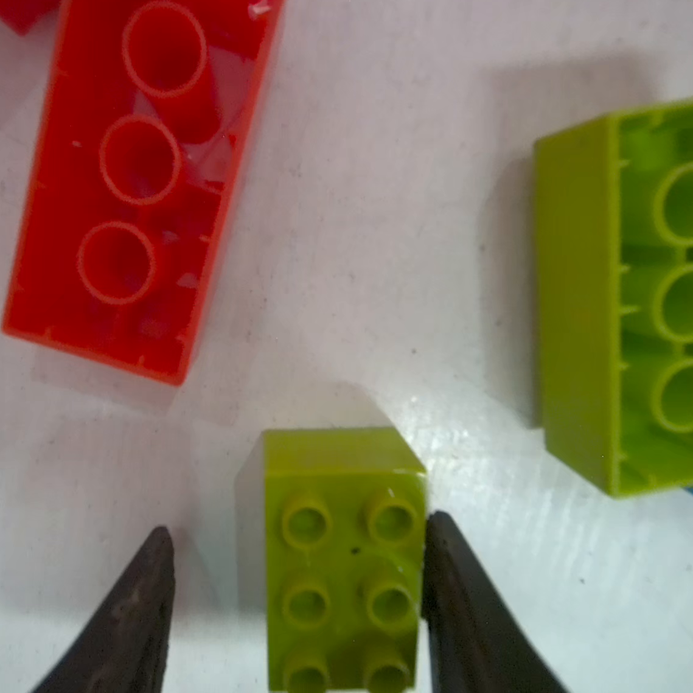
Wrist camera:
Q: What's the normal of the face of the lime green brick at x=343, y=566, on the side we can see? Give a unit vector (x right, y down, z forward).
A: [0.20, 0.18, -0.96]
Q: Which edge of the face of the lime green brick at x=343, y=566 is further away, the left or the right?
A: The right edge.
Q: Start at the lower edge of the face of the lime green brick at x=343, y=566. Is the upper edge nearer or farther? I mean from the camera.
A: Nearer.
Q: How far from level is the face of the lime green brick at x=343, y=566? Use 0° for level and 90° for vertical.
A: 3 deg.
